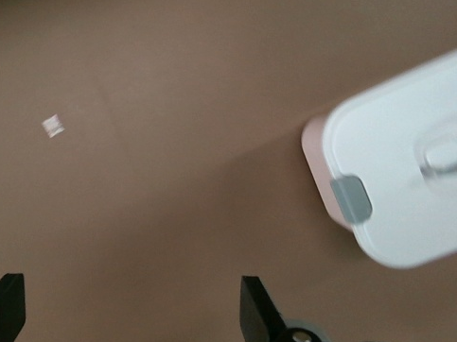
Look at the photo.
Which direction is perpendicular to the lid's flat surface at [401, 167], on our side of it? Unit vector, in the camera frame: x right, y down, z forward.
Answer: [0.21, 0.13, -0.97]
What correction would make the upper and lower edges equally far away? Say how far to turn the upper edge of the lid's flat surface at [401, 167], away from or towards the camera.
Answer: Turn it away from the camera by 8°
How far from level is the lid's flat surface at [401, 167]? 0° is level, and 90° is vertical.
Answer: 1°
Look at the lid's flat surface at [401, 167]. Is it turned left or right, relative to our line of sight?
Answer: Right
